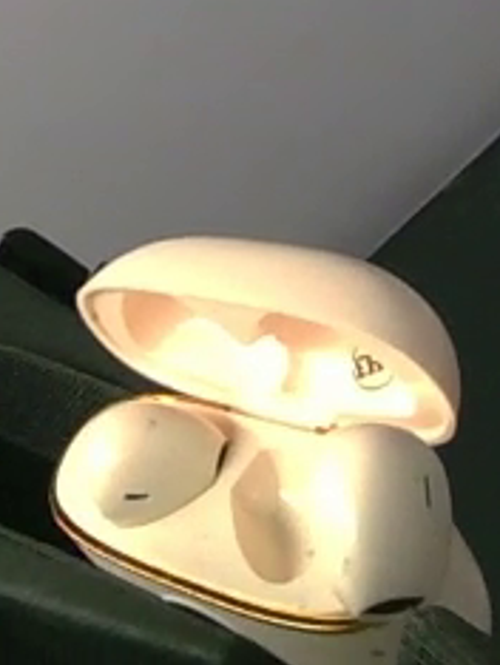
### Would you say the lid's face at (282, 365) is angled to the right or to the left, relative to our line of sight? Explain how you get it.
Normal (right, down, forward): x=-0.52, y=0.65, z=-0.55
Result: To the left.

